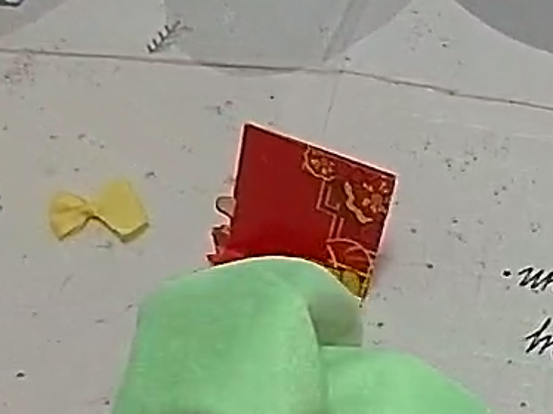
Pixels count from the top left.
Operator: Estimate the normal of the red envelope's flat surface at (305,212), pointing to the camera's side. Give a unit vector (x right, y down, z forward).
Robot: x=-0.40, y=0.45, z=-0.80
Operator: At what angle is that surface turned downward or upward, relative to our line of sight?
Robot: downward by 29°
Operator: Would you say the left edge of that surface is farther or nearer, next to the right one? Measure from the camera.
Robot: farther
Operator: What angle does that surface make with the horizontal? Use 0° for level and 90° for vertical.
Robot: 68°
